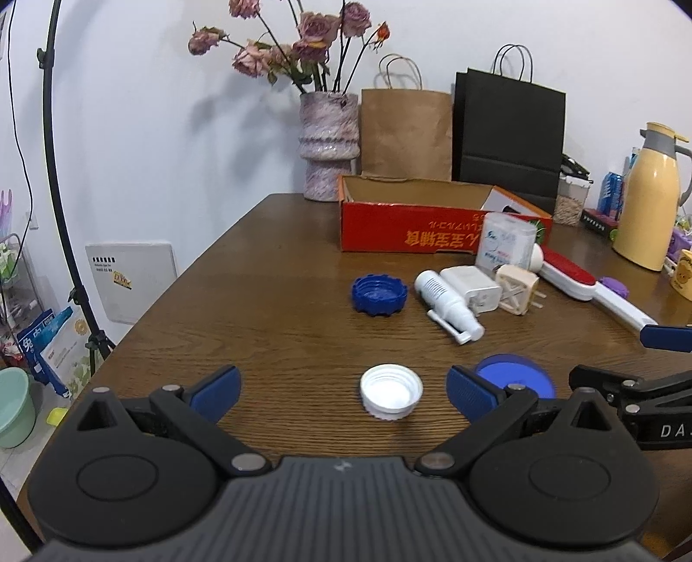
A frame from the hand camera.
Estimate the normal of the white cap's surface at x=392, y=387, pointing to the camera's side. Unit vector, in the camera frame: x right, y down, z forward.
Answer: [0.03, -0.87, -0.50]
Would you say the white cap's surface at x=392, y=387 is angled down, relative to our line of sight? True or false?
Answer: false
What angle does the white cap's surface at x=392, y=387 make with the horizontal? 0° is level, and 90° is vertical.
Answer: 2 degrees
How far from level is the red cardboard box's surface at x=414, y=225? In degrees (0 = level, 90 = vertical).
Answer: 87 degrees
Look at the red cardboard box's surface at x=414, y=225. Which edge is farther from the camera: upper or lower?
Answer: the lower edge
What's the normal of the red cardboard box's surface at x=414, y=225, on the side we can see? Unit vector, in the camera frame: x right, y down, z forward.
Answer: [0.02, 0.52, -0.85]
